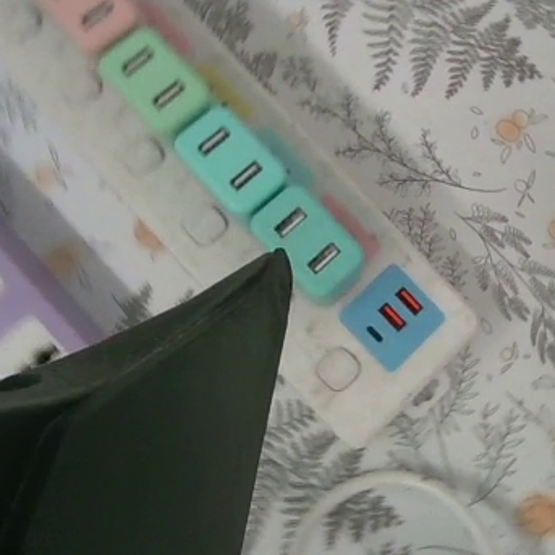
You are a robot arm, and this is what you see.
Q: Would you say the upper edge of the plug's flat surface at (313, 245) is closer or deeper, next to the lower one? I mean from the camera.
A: Deeper.
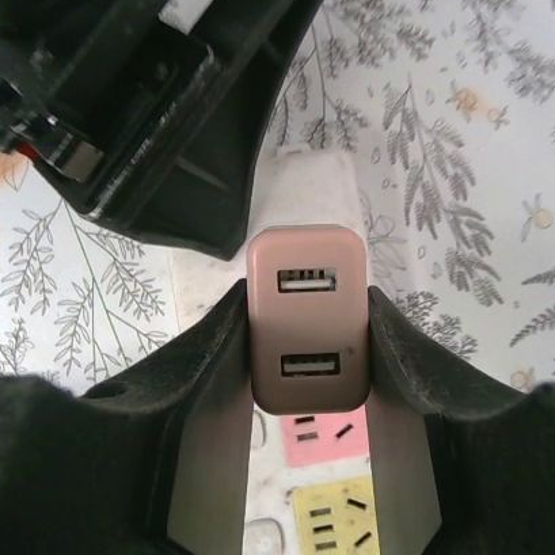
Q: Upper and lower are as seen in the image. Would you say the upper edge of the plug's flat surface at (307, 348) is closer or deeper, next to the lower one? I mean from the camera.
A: Closer.
